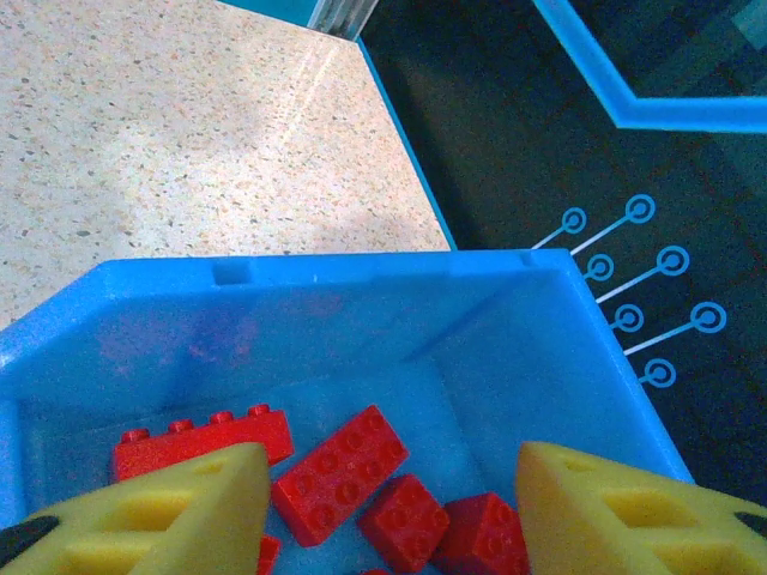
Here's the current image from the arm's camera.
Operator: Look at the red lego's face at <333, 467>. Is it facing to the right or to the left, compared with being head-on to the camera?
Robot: to the right
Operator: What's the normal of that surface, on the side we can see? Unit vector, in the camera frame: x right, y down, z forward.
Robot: [0.52, -0.47, -0.71]
